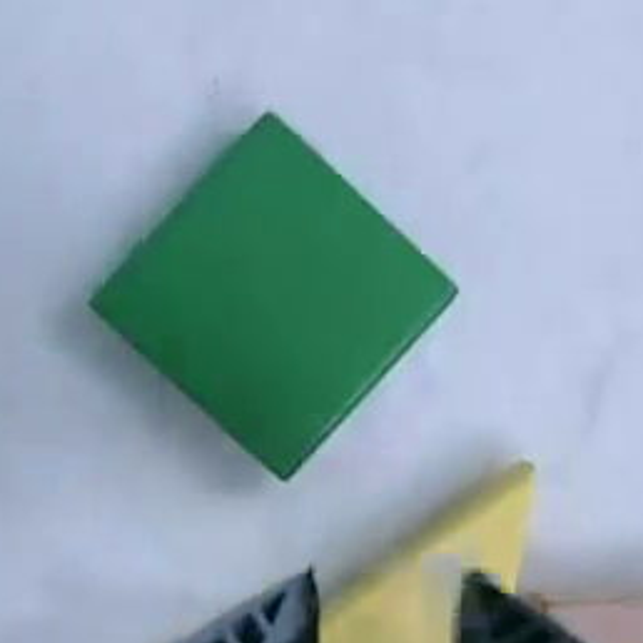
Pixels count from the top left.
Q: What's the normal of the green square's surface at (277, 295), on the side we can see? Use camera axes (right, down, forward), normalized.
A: [0.03, 0.01, -1.00]
